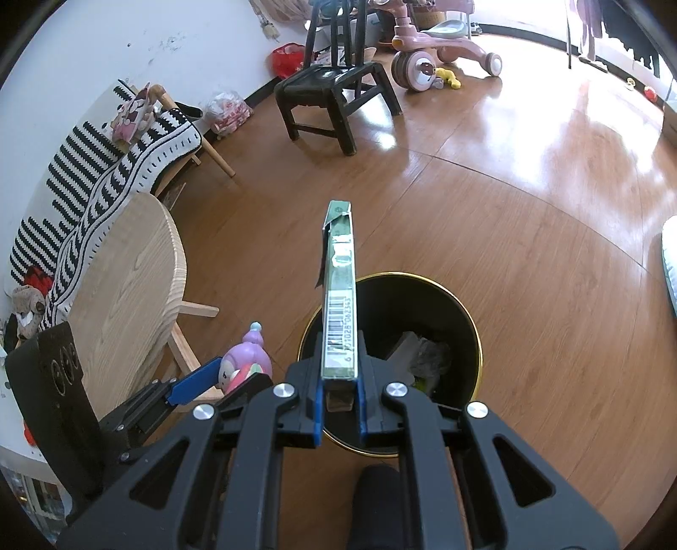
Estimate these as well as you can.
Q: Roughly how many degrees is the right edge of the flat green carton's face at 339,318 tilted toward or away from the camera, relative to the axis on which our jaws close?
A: 0°
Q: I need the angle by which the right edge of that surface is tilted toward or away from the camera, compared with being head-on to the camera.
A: 0°
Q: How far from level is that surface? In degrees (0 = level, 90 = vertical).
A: 24°
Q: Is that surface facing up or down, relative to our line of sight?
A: Up
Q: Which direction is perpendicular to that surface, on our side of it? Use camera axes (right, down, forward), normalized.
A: x=0.00, y=-0.66, z=-0.75
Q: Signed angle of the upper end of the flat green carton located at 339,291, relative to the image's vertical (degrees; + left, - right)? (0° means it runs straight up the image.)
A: 1
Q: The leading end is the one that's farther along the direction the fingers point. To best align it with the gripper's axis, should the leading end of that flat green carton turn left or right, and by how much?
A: Turn it 1° right
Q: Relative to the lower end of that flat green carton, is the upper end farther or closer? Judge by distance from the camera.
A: Farther
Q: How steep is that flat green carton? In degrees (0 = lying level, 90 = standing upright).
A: 13°
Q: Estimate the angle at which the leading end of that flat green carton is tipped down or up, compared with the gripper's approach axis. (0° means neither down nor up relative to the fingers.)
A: 35° up
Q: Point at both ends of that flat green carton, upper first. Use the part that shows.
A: 338,200 and 340,382
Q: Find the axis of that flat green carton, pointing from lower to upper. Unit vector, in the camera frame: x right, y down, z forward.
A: x=-0.01, y=-0.75, z=0.66
